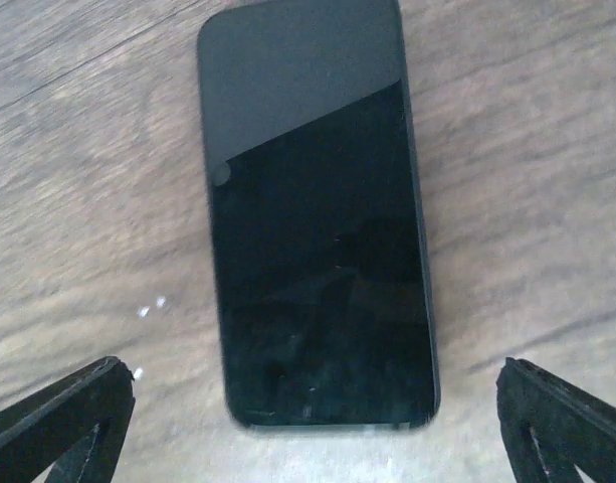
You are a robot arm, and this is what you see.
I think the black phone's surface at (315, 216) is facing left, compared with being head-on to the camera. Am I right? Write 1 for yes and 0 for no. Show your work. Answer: Normal (right, down, forward): [-0.18, -0.01, -0.98]
Result: 1
